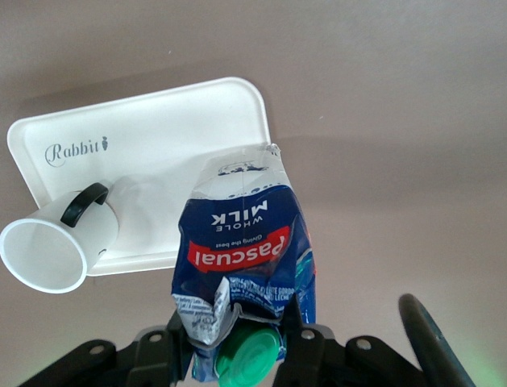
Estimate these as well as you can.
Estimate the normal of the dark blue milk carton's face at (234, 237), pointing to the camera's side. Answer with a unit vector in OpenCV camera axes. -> x=-0.09, y=-0.80, z=-0.60
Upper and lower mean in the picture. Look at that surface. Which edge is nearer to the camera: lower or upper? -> the lower edge
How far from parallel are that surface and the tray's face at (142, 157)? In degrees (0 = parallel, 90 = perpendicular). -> 76°
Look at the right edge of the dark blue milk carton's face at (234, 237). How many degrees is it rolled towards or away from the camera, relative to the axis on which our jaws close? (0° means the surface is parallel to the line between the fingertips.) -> towards the camera by 4°
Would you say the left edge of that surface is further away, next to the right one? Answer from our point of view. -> yes
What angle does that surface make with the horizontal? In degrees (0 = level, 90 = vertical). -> 76°
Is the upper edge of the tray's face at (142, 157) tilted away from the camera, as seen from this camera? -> no
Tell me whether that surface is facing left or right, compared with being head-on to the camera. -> left
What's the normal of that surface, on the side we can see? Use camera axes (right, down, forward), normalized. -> x=-0.10, y=0.40, z=-0.91
